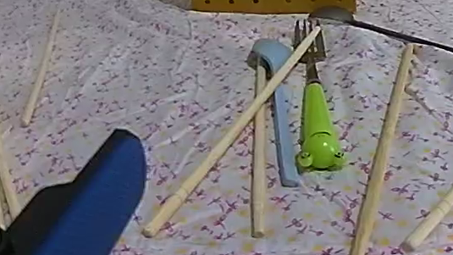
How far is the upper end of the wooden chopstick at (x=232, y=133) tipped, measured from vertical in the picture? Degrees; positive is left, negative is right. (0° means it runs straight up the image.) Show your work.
Ends: upper (x=319, y=28); lower (x=146, y=236)
Result: -40
